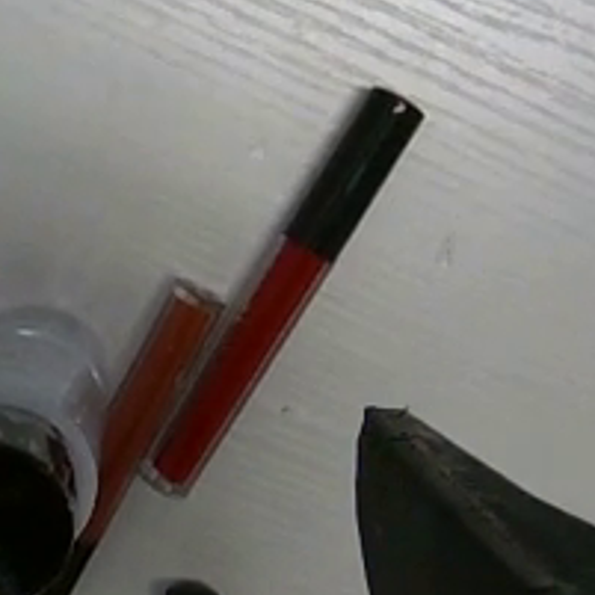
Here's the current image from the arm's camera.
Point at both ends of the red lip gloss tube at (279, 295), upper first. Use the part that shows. (401, 96) and (161, 489)
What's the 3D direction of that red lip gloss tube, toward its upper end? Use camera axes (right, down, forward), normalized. (0.51, -0.85, -0.15)
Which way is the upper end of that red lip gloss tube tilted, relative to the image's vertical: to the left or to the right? right
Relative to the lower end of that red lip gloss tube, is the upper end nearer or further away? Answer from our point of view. nearer
